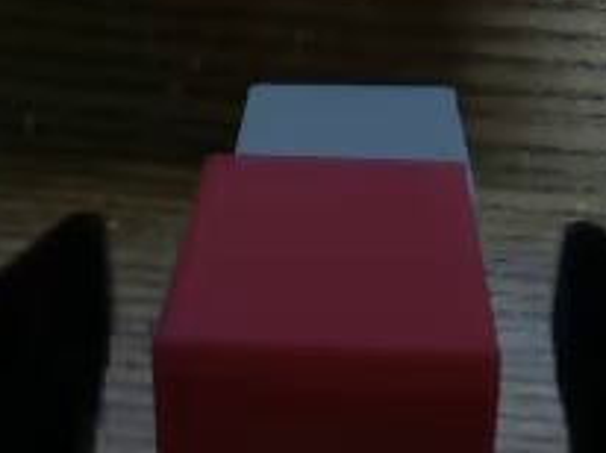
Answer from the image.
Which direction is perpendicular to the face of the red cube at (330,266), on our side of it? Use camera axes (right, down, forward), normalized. [0.02, -0.79, -0.61]
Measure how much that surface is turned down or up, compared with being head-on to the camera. 50° up
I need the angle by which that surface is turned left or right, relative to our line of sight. 3° right
